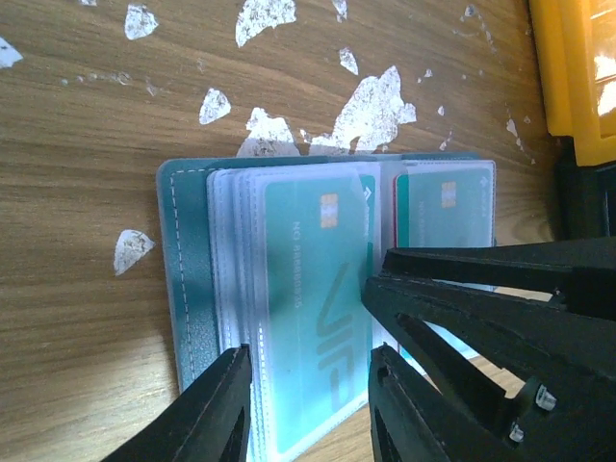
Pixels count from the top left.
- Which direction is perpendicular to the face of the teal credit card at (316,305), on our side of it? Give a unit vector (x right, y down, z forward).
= x=0.69, y=0.10, z=-0.71
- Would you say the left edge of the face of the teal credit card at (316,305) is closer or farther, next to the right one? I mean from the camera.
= closer
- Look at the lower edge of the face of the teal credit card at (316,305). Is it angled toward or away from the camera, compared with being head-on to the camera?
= away
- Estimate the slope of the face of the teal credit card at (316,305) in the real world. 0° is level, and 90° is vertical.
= 7 degrees
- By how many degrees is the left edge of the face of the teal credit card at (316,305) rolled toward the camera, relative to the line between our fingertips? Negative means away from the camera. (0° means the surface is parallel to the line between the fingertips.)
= 44
